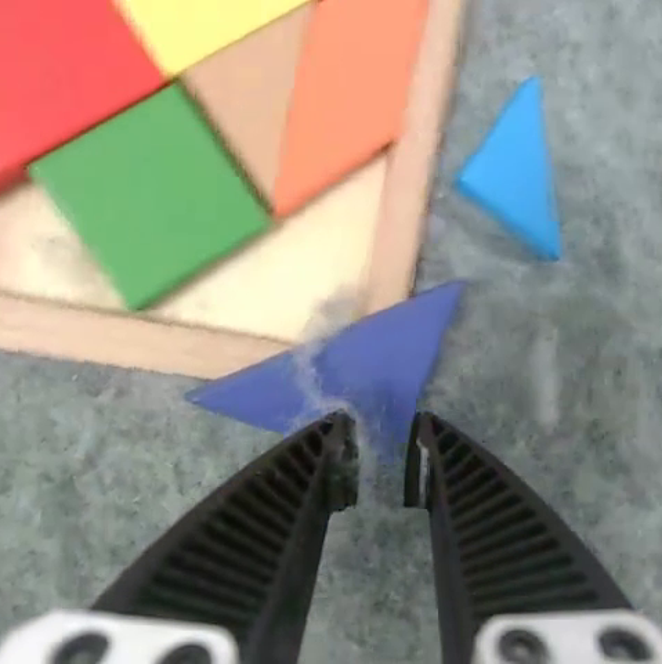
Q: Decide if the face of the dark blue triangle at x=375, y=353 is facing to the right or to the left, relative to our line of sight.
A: To the right
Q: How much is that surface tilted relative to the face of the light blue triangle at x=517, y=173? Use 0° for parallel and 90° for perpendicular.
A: 7°
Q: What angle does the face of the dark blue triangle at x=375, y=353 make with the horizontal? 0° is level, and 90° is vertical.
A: 3°
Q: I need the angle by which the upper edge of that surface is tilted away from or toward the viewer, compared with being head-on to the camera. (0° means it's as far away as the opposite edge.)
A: 0°
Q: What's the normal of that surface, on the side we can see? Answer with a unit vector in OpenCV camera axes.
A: [0.19, -0.03, -0.98]
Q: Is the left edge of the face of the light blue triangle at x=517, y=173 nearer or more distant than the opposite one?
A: Nearer
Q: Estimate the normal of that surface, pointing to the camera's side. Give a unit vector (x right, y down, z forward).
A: [0.09, 0.02, -1.00]
